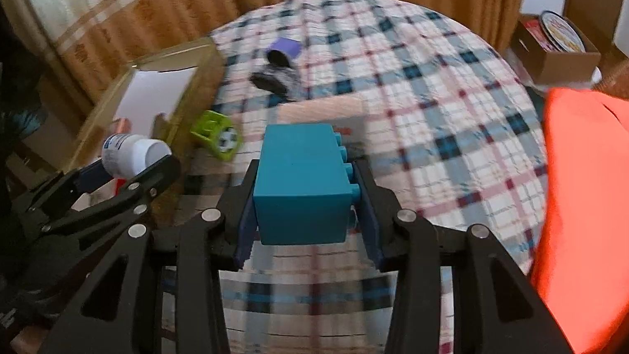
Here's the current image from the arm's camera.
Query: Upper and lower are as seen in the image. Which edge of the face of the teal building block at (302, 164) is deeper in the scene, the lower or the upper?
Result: Upper
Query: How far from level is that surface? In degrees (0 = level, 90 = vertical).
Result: 22 degrees
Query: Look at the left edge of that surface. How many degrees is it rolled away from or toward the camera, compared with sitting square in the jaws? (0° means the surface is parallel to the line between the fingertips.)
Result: 0 degrees
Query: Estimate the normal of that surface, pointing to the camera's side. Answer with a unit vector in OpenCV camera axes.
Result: (0.01, -0.73, -0.69)
